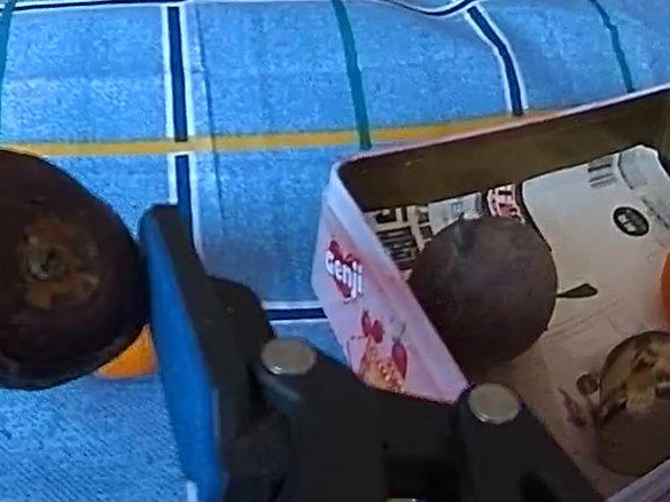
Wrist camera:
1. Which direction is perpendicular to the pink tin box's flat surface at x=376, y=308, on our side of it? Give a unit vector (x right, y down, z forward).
[-0.92, 0.14, -0.38]
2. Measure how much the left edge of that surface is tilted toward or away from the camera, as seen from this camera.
65° away
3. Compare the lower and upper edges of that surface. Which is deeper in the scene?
lower
